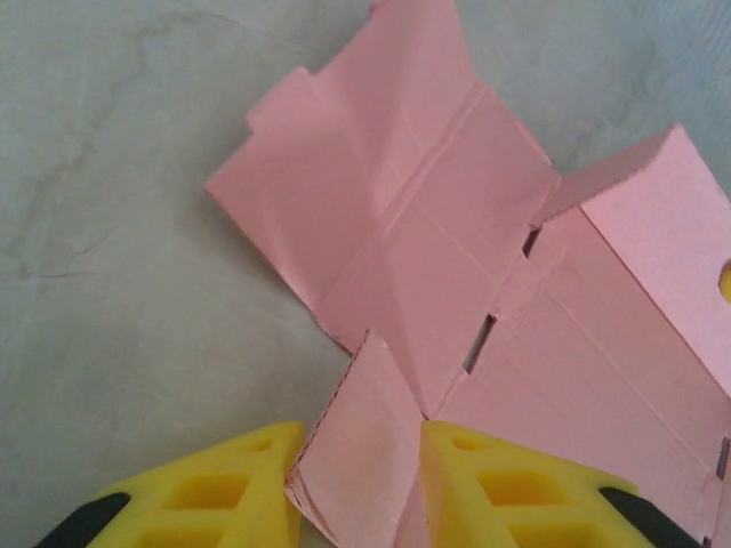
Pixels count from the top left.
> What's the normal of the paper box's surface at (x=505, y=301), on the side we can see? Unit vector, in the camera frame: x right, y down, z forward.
[0.52, -0.13, -0.85]
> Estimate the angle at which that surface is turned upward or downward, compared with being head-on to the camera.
7 degrees up
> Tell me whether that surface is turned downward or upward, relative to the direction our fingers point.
Up
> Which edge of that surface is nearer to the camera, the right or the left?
Left
